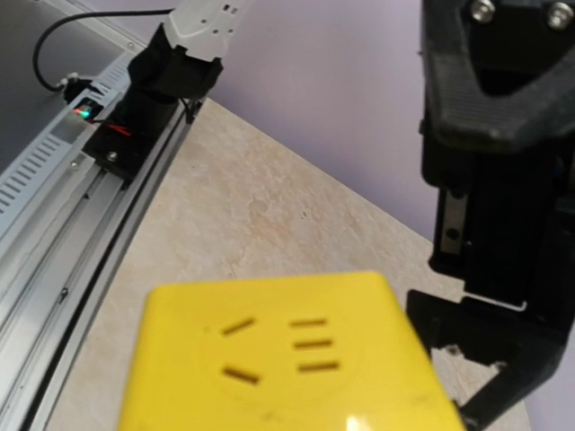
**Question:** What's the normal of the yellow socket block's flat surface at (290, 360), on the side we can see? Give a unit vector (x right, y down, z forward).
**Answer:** [0.02, -0.89, -0.45]

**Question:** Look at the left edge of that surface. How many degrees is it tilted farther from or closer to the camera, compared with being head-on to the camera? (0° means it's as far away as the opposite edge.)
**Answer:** 2° closer

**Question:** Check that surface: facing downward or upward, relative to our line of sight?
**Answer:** Up

